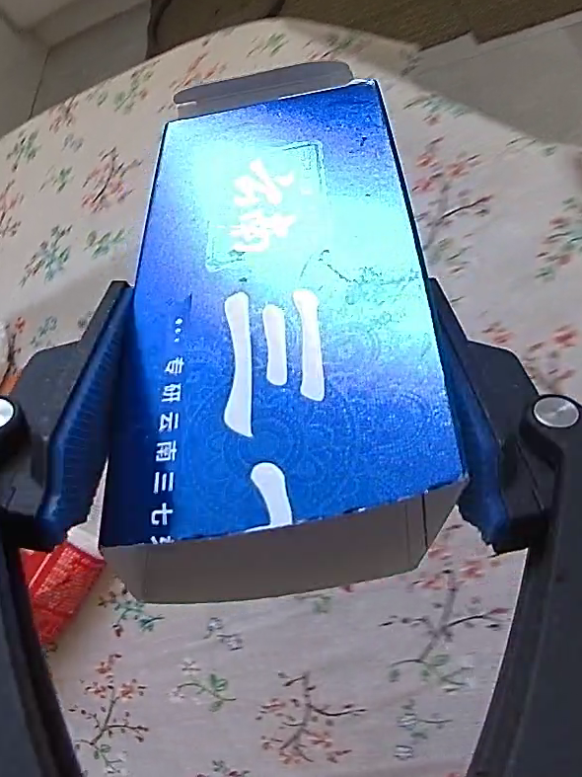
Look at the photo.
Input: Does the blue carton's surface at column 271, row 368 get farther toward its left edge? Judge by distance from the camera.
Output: yes
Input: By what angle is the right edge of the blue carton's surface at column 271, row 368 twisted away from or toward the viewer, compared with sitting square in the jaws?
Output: toward the viewer by 9°
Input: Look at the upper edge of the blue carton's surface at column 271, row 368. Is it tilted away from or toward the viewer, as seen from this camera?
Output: away from the viewer
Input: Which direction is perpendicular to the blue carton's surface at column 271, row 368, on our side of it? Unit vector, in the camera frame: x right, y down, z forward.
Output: (-0.13, -0.45, -0.88)
